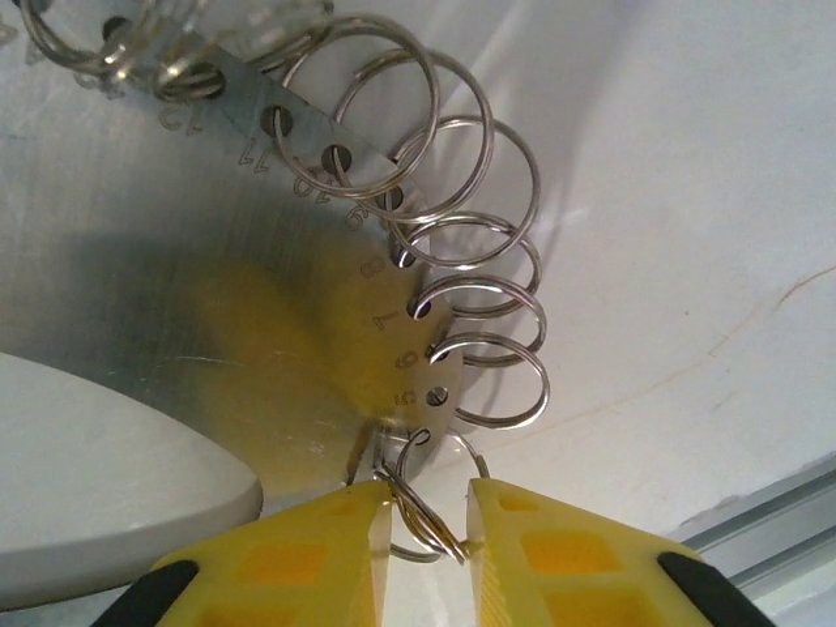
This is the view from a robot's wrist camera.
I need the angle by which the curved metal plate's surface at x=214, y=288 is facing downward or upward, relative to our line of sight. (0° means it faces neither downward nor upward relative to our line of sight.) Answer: 21 degrees downward
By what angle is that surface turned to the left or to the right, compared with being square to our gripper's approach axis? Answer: 17 degrees to the right
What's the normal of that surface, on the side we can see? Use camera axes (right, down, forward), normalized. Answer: [0.28, 0.40, -0.88]
